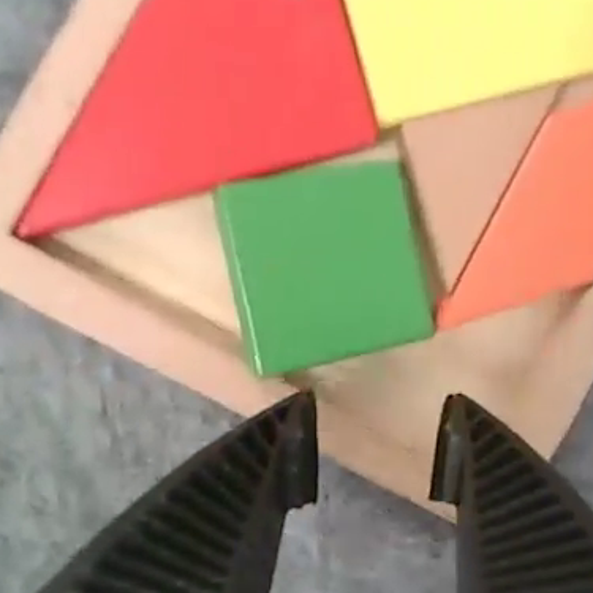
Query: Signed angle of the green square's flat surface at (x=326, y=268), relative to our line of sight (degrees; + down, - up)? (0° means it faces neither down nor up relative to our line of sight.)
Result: -3
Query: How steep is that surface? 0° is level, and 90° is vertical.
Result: 4 degrees
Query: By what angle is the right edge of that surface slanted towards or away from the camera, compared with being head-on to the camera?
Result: 7 degrees away
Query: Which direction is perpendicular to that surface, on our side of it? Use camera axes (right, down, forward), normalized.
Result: x=0.08, y=-0.01, z=-1.00
